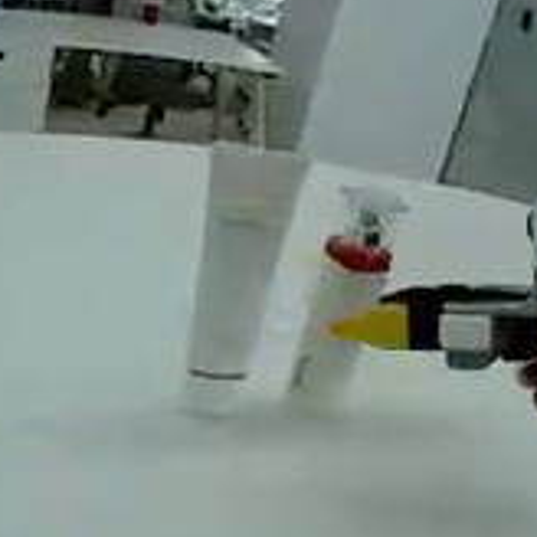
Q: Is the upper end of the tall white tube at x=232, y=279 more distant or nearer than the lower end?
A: nearer
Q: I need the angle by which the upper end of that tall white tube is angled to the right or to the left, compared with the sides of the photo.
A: 11° to the right
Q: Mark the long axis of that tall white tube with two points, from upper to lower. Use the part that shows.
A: x=259, y=147 and x=208, y=412
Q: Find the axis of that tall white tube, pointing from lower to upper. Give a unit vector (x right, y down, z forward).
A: (0.20, -0.91, -0.37)
